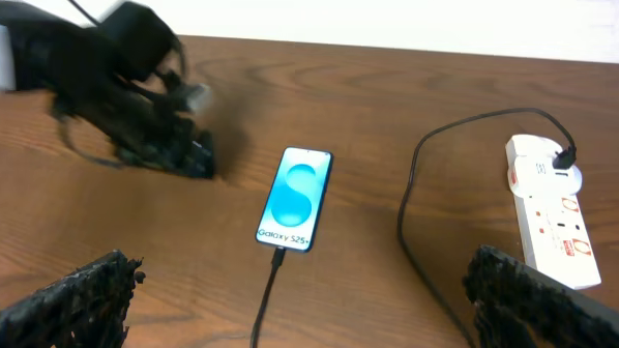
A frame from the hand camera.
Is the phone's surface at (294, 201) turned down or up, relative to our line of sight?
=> Up.
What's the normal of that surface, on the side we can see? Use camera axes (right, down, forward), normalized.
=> [-0.07, -0.53, -0.84]
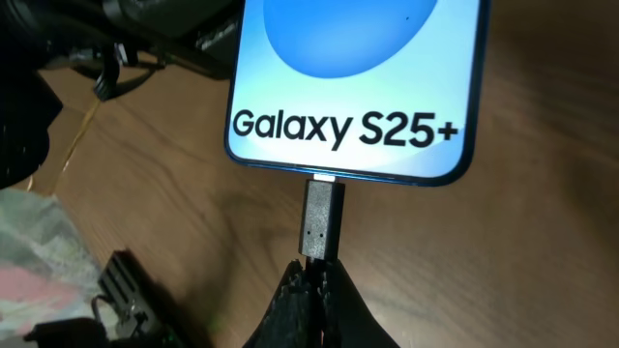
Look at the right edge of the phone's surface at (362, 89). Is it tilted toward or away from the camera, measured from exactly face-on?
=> Toward the camera.
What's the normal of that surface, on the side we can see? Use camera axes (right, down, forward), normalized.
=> [-0.39, -0.04, -0.92]
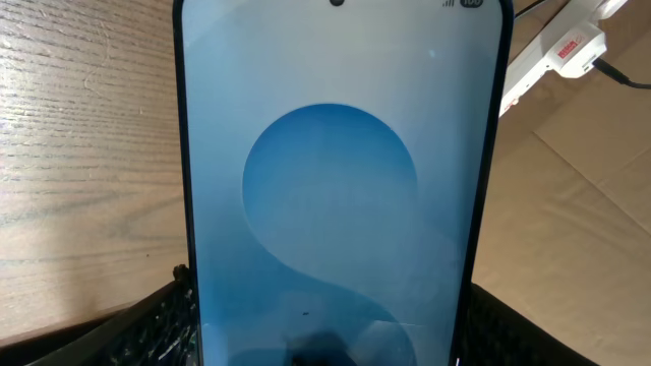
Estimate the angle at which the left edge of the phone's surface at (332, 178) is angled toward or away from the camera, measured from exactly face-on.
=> Away from the camera by 4°.
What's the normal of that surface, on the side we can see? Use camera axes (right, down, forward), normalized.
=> [-0.08, 0.31, -0.95]
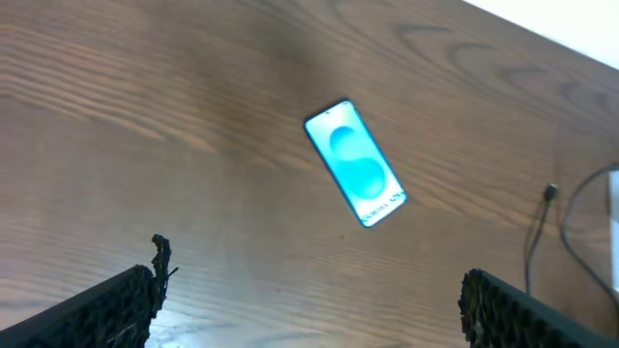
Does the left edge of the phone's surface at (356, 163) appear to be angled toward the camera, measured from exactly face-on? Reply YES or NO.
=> YES
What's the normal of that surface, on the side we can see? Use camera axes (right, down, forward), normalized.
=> [0.25, -0.14, -0.96]
